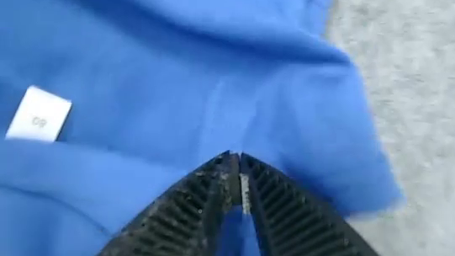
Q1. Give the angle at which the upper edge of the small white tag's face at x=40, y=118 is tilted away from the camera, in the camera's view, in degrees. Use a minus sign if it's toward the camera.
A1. -6

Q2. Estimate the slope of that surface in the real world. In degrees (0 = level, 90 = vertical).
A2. 4 deg

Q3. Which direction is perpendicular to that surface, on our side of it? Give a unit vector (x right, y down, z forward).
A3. (0.11, 0.13, -0.99)

